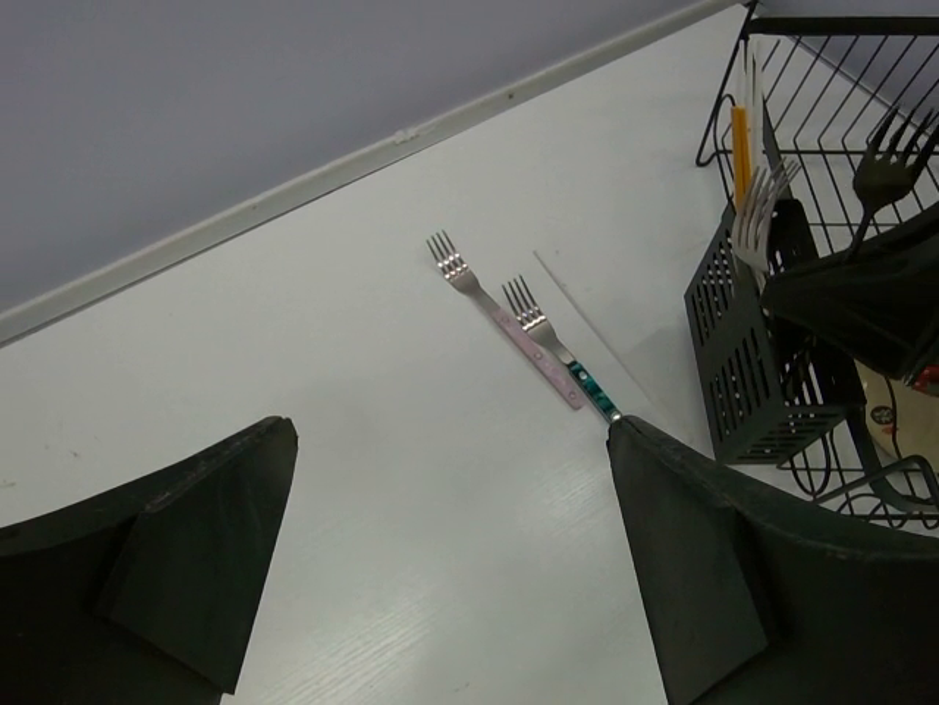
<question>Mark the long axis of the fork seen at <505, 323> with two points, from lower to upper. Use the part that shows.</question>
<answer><584, 405> and <426, 240></answer>
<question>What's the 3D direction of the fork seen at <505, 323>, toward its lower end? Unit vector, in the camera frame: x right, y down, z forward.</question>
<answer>x=0.63, y=0.69, z=-0.36</answer>
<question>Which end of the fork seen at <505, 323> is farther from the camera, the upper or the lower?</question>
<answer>the upper end</answer>
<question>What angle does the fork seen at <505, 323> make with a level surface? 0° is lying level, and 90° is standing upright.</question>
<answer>0°</answer>
